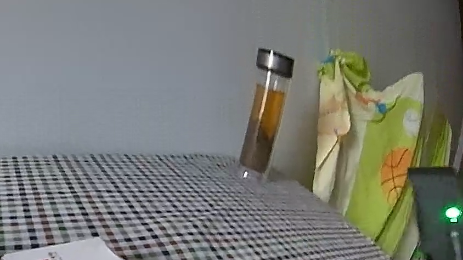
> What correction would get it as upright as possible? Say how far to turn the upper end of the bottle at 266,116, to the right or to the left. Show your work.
Ends: upper 277,52; lower 249,179
Axis, lower to upper (right, down, forward): x=0.27, y=-0.95, z=-0.15
Up: x=0.27, y=-0.95, z=-0.16
Result: 0°
